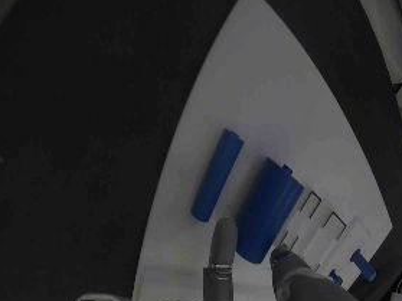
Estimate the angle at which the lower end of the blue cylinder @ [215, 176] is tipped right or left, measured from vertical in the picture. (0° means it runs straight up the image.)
23 degrees left
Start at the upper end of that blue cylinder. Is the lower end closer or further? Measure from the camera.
further
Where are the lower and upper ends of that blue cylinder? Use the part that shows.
[198, 219] and [235, 133]
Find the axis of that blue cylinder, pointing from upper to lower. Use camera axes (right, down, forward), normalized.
x=-0.44, y=0.89, z=0.12
